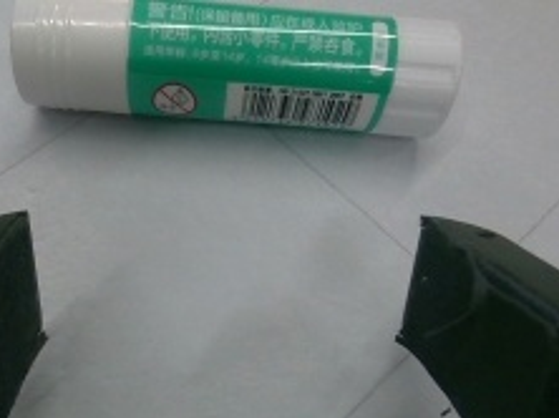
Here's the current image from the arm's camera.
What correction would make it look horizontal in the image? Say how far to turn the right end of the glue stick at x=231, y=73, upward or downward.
Turn it up by 3°.
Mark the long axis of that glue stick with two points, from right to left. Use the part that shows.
x=458, y=85 and x=12, y=64
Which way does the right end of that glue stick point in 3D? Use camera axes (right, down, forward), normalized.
(0.99, 0.07, 0.12)
